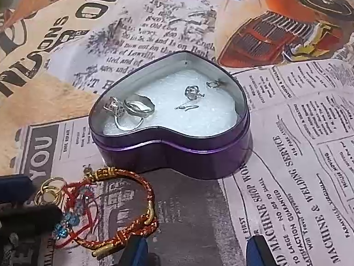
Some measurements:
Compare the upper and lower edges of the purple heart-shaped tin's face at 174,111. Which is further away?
The upper edge.
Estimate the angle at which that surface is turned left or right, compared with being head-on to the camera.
Left by 4 deg.
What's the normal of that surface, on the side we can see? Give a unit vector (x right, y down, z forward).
(-0.04, -0.71, -0.70)
